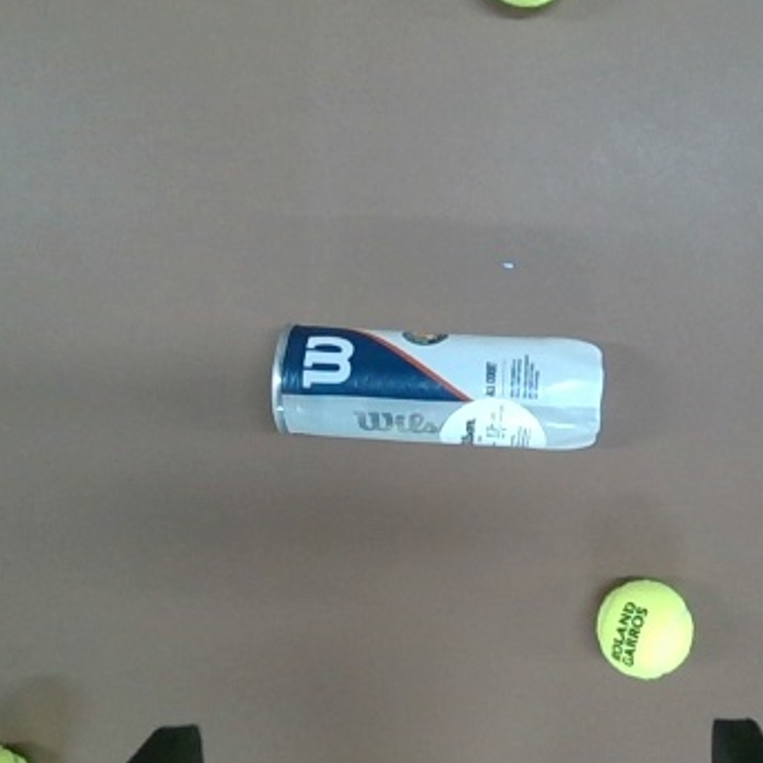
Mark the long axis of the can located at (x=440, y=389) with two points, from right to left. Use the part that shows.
(x=602, y=397) and (x=272, y=380)

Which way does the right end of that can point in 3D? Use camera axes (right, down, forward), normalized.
(0.99, 0.05, -0.13)

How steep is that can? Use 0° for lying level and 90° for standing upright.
2 degrees

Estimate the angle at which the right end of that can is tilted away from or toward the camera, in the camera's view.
3 degrees toward the camera

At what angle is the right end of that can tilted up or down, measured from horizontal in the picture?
3 degrees down

